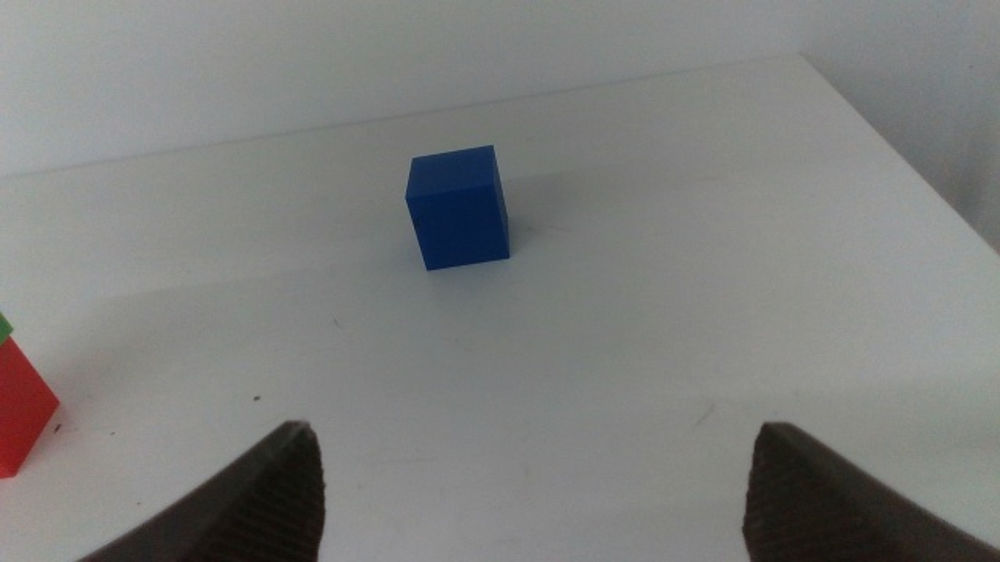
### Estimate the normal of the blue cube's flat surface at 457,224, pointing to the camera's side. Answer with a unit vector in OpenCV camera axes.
x=0.04, y=0.63, z=-0.78

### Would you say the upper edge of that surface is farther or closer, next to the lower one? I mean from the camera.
closer

